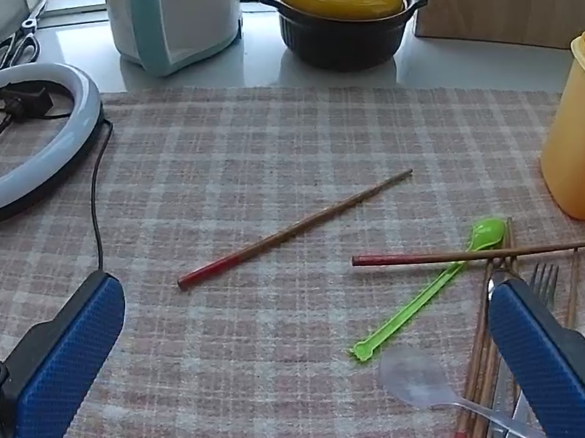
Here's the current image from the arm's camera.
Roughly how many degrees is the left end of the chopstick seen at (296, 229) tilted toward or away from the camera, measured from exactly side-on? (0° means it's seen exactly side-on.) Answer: 21 deg toward the camera.
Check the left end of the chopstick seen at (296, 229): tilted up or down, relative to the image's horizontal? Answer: Down.
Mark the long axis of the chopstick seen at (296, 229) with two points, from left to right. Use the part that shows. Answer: (178, 285) and (412, 170)
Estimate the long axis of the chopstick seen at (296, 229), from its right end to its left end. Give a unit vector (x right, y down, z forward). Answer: (-0.85, 0.41, -0.33)
